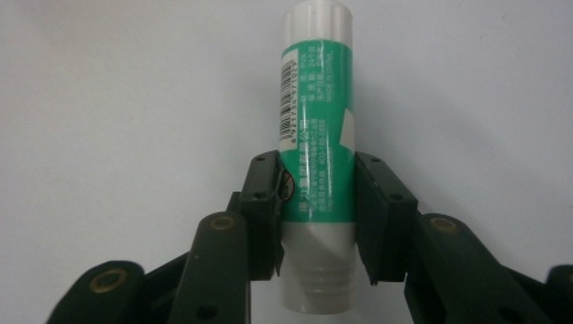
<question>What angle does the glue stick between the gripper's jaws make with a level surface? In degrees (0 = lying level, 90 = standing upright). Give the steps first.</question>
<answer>Ends: upper <317, 0>; lower <316, 313>
Axis, lower to upper (right, down, forward): [0.01, -0.99, 0.11]
Up: [0.00, -0.22, -0.98]
Result: 6 degrees.</answer>
